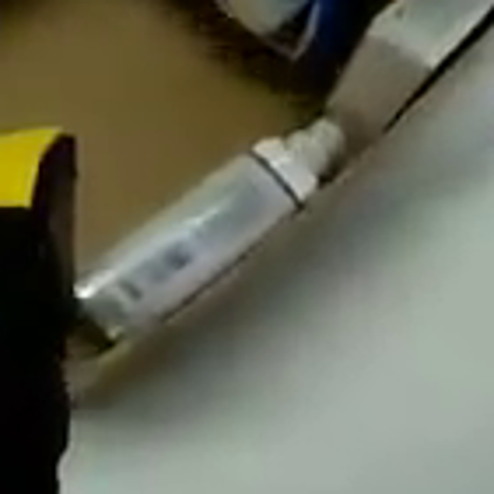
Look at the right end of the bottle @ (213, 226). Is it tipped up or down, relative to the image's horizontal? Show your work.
Ends: right (335, 124); left (88, 320)
Result: Up
